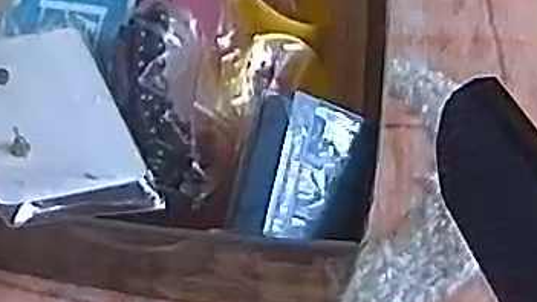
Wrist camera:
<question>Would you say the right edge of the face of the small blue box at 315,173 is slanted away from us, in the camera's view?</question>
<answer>yes</answer>
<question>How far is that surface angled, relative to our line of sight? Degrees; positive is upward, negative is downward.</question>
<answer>11</answer>
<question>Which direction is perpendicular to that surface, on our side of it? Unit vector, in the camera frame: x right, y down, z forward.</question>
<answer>x=0.50, y=-0.18, z=-0.85</answer>
